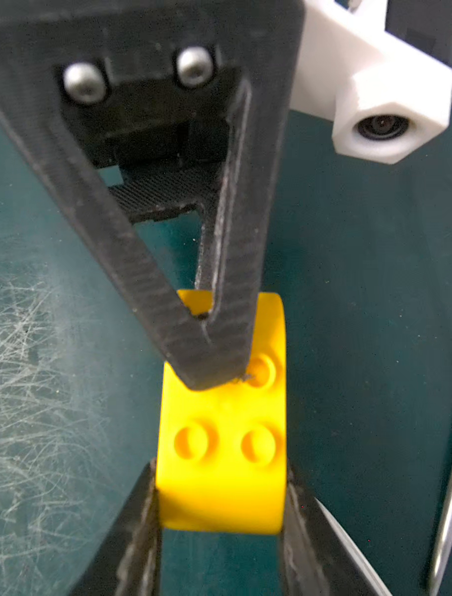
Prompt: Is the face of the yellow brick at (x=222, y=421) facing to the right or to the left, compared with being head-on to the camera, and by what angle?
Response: 1° right

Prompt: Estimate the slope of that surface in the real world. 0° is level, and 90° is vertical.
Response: 4°

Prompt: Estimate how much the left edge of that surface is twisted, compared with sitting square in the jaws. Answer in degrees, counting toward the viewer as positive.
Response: -1

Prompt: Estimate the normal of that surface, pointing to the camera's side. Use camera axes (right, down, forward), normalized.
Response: [0.03, -0.27, -0.96]

